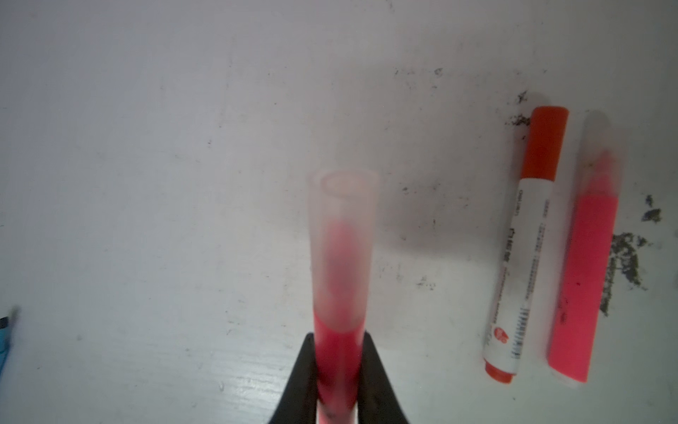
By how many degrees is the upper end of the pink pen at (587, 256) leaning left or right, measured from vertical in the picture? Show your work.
Ends: upper (609, 128); lower (566, 383)
Result: 10 degrees right.

